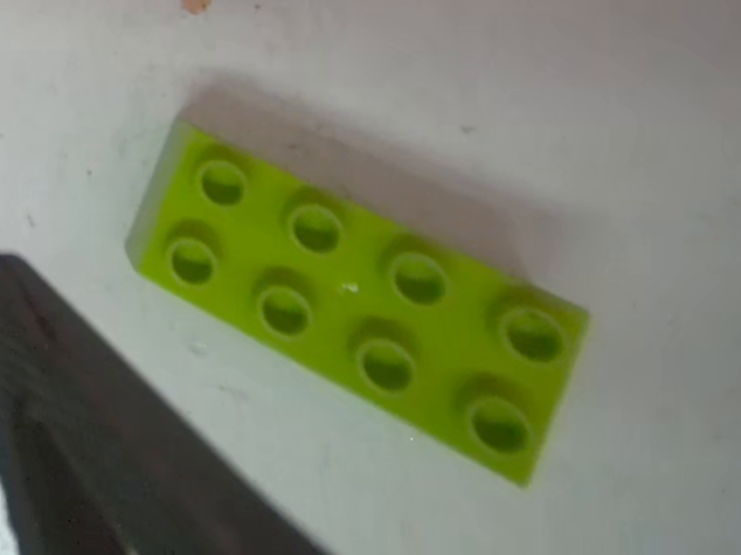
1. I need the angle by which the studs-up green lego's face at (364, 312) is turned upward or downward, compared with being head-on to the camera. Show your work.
Normal (right, down, forward): x=0.26, y=0.20, z=-0.95
Result: 13 deg down.
